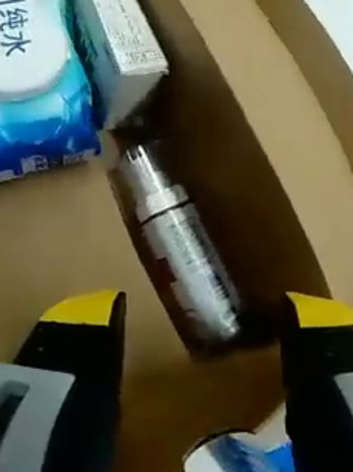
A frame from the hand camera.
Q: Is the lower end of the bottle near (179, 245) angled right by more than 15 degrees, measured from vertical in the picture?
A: Yes.
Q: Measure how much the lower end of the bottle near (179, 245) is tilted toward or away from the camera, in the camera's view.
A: Toward by 1 degree.
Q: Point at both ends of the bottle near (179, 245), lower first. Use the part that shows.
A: (229, 341) and (133, 146)
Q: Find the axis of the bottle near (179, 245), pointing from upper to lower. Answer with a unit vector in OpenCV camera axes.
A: x=0.43, y=0.90, z=-0.04
